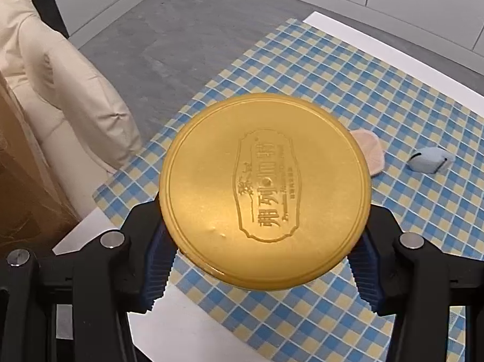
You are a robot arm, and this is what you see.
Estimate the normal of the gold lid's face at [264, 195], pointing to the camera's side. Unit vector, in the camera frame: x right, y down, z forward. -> [-0.06, -0.24, -0.97]
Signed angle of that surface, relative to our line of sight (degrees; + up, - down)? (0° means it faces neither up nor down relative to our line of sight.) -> 11
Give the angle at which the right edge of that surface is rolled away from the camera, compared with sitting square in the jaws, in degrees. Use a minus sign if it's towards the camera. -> -1
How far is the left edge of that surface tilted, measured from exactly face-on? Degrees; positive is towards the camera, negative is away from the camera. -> 0
